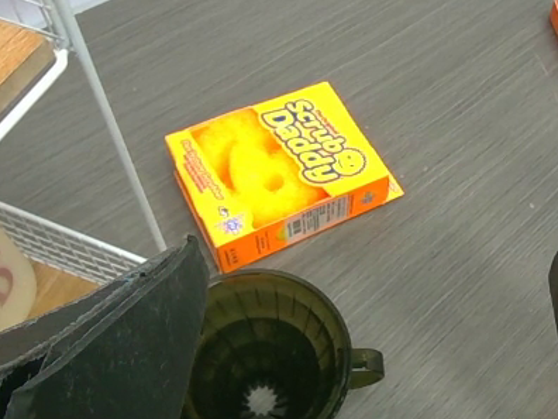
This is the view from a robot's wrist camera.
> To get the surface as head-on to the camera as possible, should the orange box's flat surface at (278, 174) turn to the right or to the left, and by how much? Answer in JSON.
{"turn": "right", "degrees": 2}
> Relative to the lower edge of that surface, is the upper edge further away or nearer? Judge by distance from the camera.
Further away.
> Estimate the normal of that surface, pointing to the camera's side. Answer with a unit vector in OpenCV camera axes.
[-0.04, -0.52, -0.85]
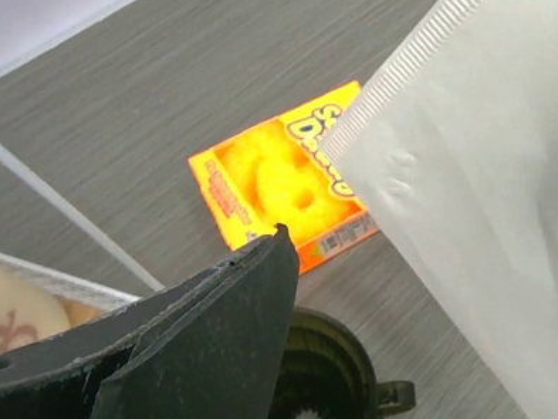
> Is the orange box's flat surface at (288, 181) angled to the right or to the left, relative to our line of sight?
Left.
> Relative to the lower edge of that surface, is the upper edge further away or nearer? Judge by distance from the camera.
Further away.
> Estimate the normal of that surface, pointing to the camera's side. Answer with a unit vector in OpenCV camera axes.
[-0.23, -0.41, -0.88]
